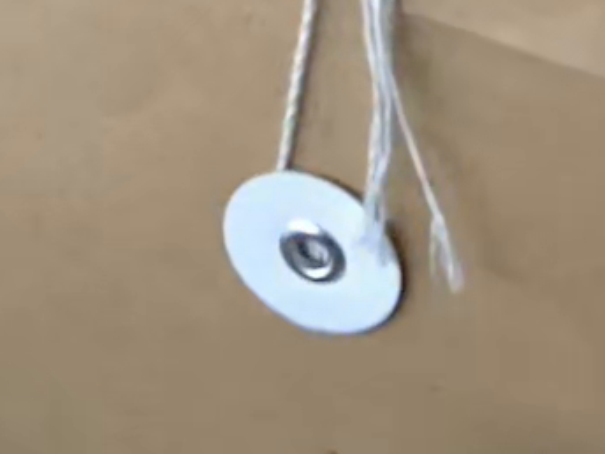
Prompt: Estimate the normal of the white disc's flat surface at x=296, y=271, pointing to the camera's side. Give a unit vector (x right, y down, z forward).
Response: x=-0.53, y=0.52, z=-0.67

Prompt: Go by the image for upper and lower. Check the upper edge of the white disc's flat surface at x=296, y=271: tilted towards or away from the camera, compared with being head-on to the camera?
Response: towards

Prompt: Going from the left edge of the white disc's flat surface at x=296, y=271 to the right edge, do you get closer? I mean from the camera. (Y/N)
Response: Y

